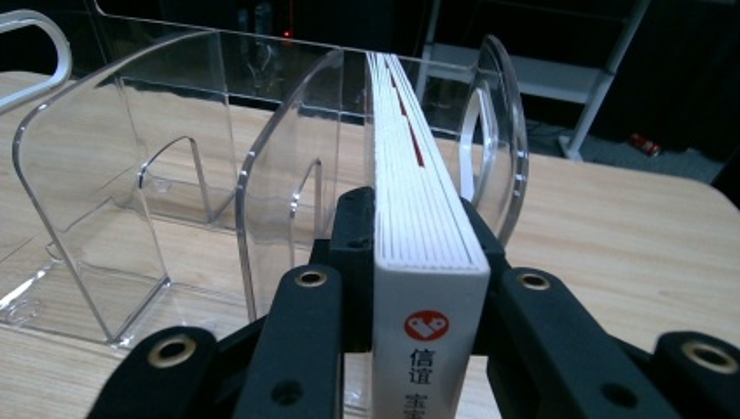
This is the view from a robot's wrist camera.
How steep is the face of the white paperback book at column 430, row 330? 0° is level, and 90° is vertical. 79°
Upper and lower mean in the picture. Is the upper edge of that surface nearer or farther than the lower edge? nearer
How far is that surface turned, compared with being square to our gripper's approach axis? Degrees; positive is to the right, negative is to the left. 1
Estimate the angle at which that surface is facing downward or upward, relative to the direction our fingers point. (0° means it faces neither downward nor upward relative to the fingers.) downward by 10°
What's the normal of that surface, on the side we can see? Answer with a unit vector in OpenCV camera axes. (0.02, 0.47, -0.88)
